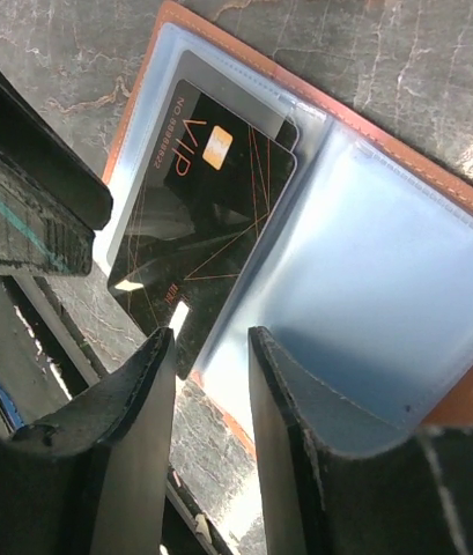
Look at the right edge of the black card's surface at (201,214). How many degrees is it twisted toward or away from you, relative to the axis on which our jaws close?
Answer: 44° toward me
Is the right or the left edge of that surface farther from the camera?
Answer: the left edge
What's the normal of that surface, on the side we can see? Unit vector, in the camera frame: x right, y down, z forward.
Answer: (-0.67, 0.08, -0.74)
